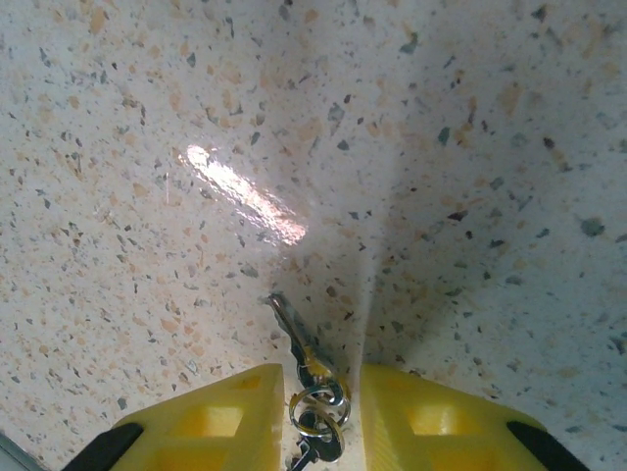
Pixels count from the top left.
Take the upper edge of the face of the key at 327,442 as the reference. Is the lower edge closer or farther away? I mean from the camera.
farther away
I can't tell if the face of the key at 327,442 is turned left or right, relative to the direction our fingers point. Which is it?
left
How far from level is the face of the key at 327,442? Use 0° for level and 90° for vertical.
5°
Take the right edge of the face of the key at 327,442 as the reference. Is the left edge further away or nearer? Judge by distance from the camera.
further away
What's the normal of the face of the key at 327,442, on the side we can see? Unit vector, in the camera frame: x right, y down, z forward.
[-0.37, 0.27, -0.89]
